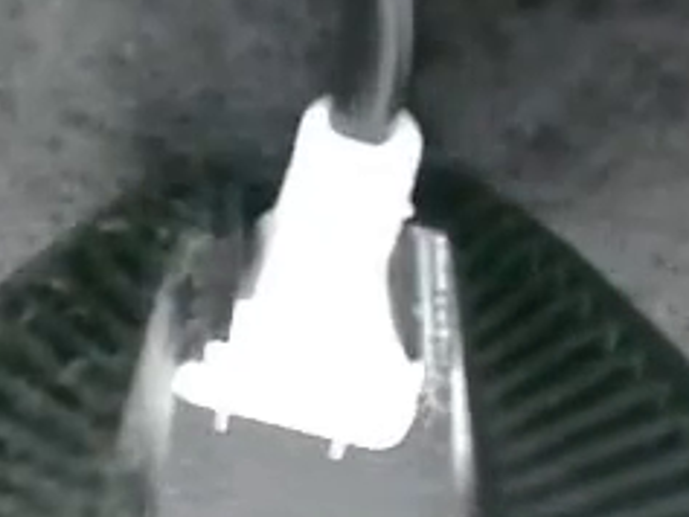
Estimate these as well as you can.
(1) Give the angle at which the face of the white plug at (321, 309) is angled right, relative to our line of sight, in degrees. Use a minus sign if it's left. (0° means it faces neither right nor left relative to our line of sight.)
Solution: 1
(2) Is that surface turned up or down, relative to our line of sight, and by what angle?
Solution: Down by 47 degrees.
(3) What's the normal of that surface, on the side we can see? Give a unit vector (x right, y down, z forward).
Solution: x=0.03, y=0.70, z=-0.71
